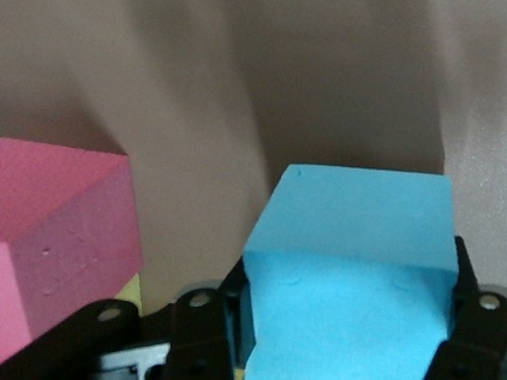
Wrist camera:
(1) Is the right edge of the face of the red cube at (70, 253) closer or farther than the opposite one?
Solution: Farther
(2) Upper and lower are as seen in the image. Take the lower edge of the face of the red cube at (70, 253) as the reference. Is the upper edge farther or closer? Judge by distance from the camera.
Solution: Closer
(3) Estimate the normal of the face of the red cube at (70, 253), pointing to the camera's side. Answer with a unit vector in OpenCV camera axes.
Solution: [0.92, 0.15, -0.35]
